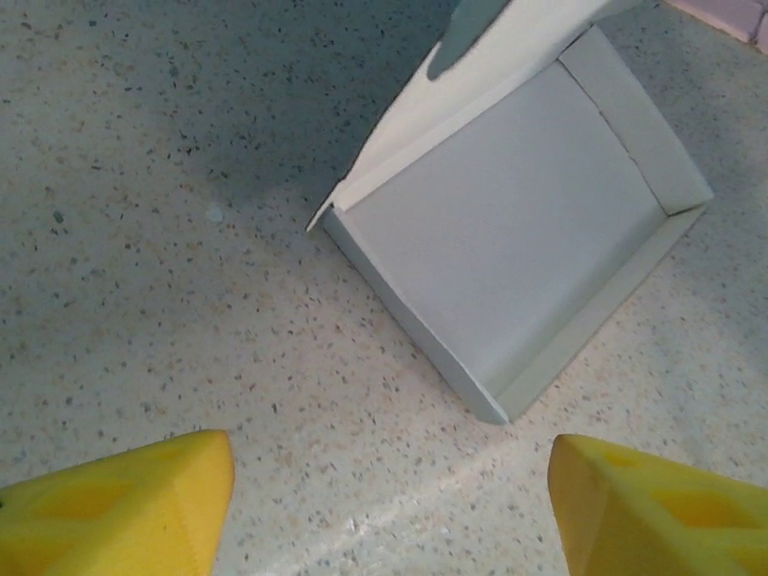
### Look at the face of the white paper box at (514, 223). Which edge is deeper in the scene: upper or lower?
the upper edge

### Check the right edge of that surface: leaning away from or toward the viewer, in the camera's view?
away from the viewer

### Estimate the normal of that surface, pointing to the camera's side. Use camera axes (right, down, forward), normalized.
(0.31, -0.12, -0.94)

